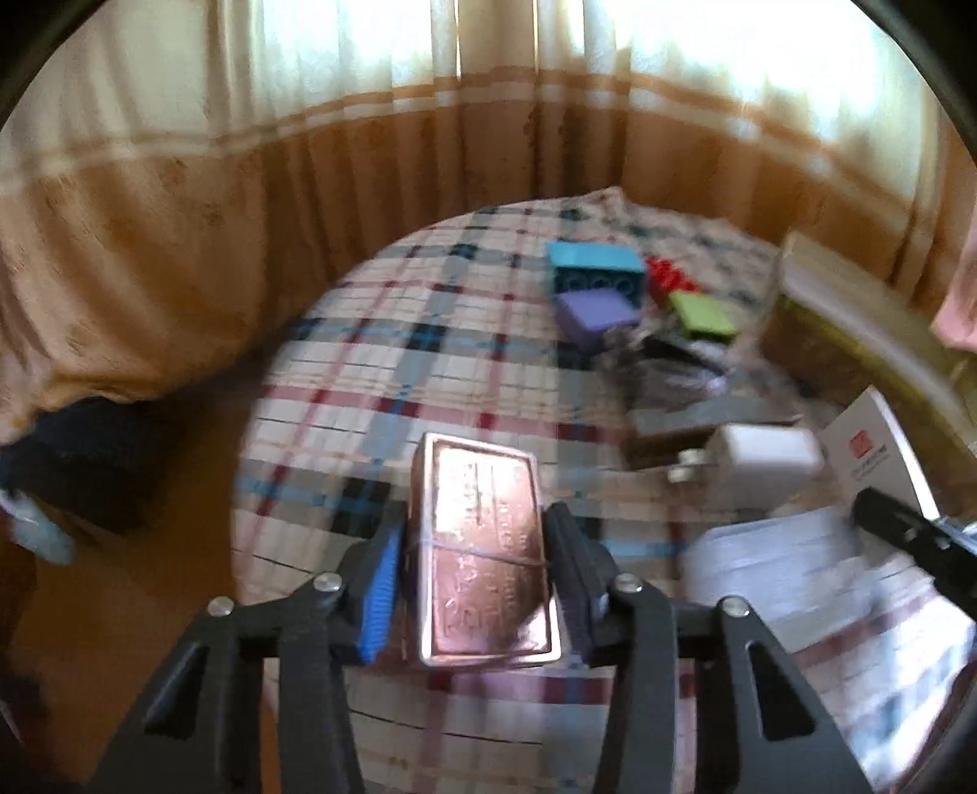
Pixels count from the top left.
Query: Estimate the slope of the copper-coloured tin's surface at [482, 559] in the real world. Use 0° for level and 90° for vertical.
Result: 21°.
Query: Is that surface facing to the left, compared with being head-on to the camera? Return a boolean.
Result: False
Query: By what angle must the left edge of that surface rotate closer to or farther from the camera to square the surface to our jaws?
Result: Turn it 20° farther from the camera.
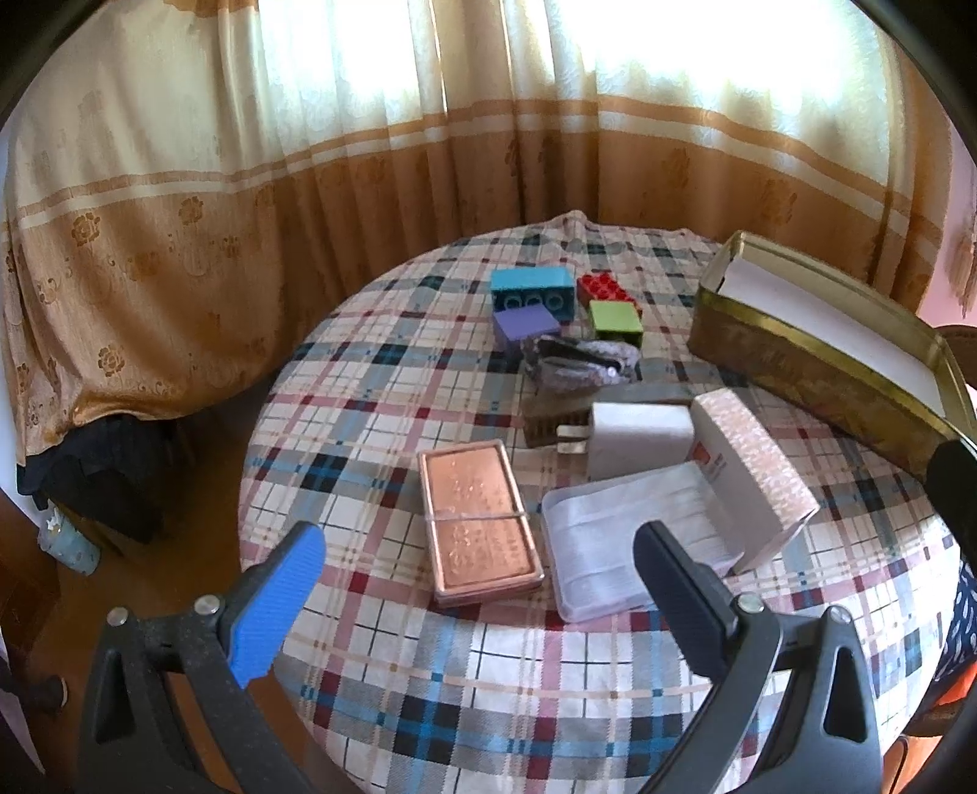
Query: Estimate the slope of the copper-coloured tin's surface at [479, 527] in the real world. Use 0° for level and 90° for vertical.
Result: 3°.
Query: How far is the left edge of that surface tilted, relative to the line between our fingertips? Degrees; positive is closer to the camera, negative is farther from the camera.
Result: -2
